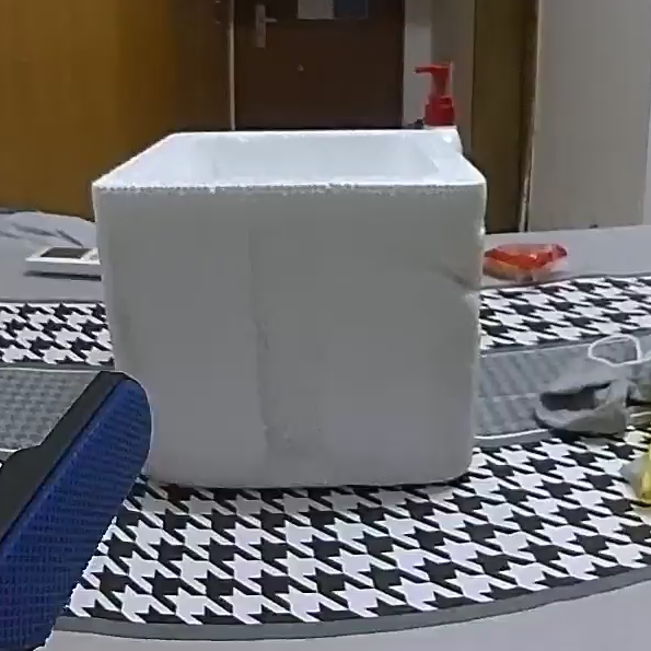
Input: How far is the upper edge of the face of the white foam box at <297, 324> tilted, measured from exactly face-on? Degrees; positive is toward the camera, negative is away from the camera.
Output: 24
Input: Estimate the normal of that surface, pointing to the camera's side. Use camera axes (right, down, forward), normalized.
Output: (0.02, 0.41, -0.91)
